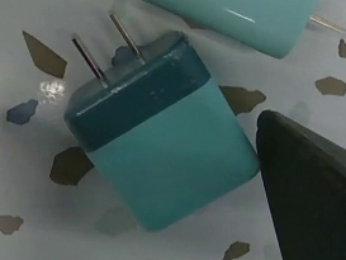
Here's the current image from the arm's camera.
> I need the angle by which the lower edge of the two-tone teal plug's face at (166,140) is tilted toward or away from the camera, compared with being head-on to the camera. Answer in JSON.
{"direction": "away", "degrees": 22}
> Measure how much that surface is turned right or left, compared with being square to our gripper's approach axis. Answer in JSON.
{"direction": "right", "degrees": 1}
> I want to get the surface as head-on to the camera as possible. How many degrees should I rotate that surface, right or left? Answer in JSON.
{"turn": "left", "degrees": 6}
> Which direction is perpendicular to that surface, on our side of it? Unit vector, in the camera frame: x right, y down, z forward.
[0.11, 0.35, -0.93]
